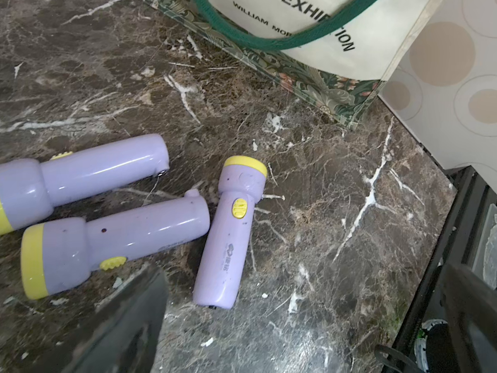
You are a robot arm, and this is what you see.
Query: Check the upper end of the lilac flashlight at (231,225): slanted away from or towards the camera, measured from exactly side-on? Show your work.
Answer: Ends: upper (246,156); lower (213,306)
Axis, lower to upper (right, down, forward): [0.19, -0.93, 0.32]
Result: Away from the camera.
